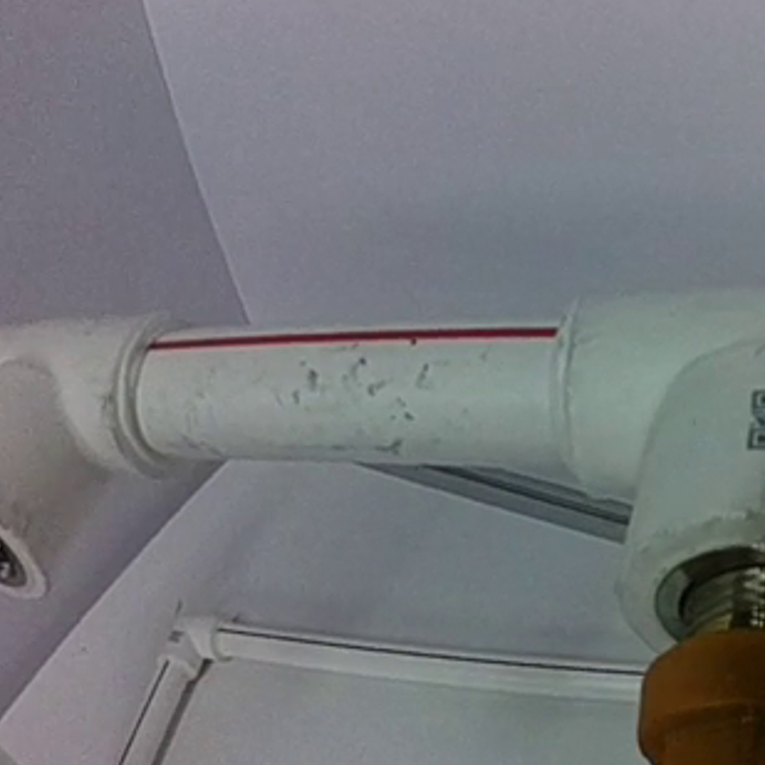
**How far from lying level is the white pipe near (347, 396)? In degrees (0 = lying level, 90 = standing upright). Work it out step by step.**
Ends: left (134, 398); right (559, 398)
Axis, right to left (right, down, forward): [-0.88, 0.00, 0.47]
Up: [-0.28, -0.80, -0.54]
Result: 0 degrees

